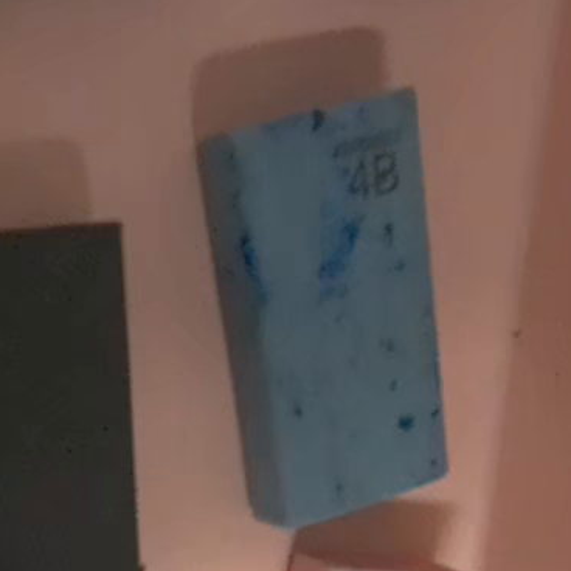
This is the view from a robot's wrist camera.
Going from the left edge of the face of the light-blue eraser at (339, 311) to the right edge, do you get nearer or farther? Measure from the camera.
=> farther
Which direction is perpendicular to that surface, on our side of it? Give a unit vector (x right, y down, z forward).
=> x=0.49, y=0.01, z=-0.87
